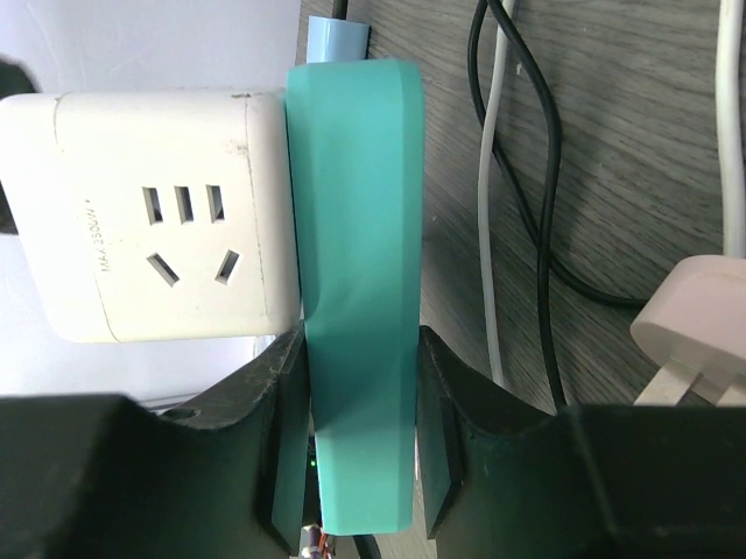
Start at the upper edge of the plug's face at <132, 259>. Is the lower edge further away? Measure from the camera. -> Yes.
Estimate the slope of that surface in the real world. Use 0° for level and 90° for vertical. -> 71 degrees.
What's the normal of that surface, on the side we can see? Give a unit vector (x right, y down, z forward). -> x=0.08, y=0.34, z=-0.94
